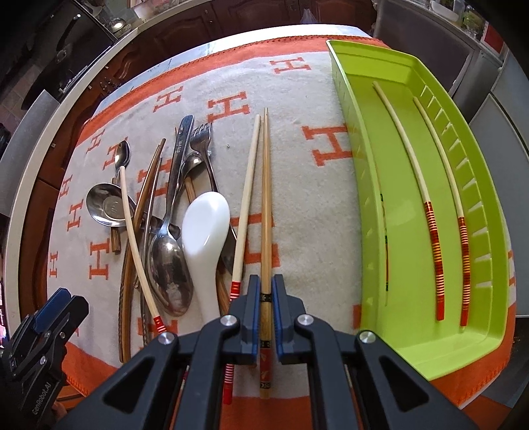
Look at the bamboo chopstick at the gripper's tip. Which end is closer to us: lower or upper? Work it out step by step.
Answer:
Ends: lower [265, 397]; upper [266, 108]
Axis, upper to lower (right, down, forward): (-0.01, 0.92, -0.40)
Result: lower
